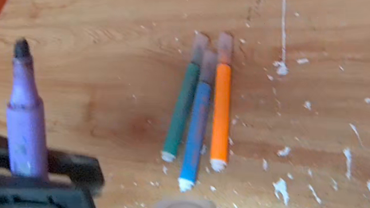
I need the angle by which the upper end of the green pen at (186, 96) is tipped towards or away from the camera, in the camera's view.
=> 19 deg away
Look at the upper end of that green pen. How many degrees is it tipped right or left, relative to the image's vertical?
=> 16 deg right
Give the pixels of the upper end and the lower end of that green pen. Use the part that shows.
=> (203, 33) and (167, 161)
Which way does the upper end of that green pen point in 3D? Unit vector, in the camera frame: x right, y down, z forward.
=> [0.28, -0.91, 0.30]
